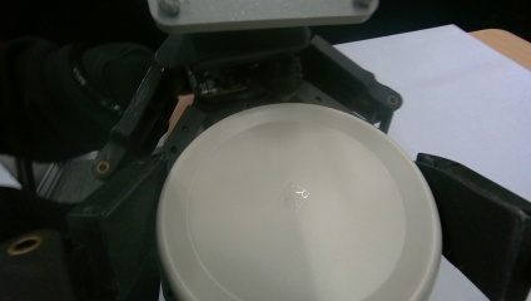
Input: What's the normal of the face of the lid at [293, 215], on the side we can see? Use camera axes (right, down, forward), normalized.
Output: (-0.01, -0.59, -0.81)
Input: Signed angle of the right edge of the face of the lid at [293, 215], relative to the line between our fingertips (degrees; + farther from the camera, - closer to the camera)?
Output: -1
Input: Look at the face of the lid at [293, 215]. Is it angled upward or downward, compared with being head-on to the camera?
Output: Up.
